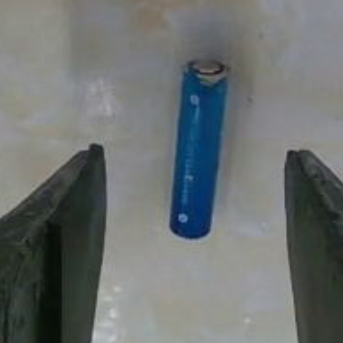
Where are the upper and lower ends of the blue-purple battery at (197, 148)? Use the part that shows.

(207, 60) and (187, 238)

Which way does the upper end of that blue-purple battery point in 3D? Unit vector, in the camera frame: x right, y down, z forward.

(0.08, -0.86, -0.51)

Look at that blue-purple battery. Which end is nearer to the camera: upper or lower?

Upper

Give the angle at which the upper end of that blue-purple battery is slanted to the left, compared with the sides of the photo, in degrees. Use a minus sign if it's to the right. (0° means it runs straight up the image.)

-6

